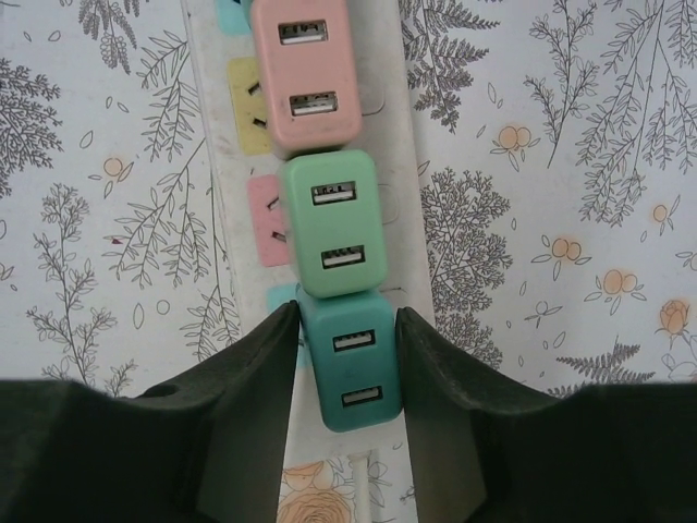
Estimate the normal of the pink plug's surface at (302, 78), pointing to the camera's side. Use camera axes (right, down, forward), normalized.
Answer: [0.07, 0.13, -0.99]
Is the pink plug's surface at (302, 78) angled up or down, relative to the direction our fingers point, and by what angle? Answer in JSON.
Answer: {"direction": "up", "degrees": 43}
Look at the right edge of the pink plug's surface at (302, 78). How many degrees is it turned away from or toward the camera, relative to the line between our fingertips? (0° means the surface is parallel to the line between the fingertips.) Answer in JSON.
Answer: {"direction": "away", "degrees": 4}
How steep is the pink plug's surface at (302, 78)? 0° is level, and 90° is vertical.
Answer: 5 degrees
